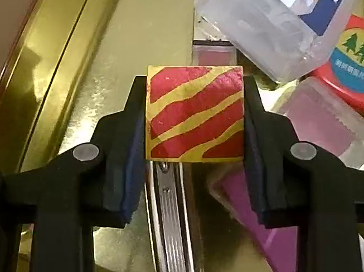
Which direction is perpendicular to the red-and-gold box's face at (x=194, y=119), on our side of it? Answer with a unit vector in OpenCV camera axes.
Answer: x=-0.06, y=0.07, z=-1.00
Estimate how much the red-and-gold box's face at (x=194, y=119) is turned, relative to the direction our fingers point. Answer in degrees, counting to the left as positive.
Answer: 2
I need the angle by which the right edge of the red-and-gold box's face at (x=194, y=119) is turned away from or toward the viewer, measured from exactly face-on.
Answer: 1 degree toward.
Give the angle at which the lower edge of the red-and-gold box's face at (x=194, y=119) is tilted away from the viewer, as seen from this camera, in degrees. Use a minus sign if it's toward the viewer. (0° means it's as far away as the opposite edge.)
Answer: 1
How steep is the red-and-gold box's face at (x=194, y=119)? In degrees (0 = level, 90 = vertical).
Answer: 9 degrees.
